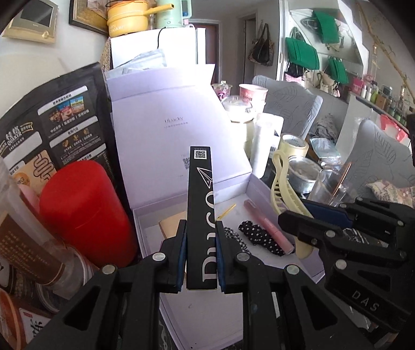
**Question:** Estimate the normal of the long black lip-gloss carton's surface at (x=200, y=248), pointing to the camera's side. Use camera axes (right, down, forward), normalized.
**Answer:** (0.08, -0.59, -0.81)

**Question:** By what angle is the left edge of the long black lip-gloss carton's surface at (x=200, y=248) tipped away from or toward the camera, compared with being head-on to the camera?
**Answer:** Toward by 3°

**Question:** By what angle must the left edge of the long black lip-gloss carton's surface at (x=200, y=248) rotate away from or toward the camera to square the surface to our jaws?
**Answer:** Turn it away from the camera by 1°

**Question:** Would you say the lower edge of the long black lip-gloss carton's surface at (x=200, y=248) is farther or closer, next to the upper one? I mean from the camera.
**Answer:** Closer

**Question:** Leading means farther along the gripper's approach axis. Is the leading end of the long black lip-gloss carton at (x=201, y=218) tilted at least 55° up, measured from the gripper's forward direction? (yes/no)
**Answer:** No

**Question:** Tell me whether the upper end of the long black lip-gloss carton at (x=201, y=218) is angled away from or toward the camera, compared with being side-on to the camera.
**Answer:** Away

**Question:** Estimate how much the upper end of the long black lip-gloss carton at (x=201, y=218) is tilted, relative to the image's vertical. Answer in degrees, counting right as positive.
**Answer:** 0

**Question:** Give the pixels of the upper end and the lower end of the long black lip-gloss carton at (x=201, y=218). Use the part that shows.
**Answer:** (x=201, y=146) and (x=200, y=289)

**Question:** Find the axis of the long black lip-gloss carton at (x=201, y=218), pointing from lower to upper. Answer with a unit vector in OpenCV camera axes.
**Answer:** (-0.02, -0.80, 0.60)

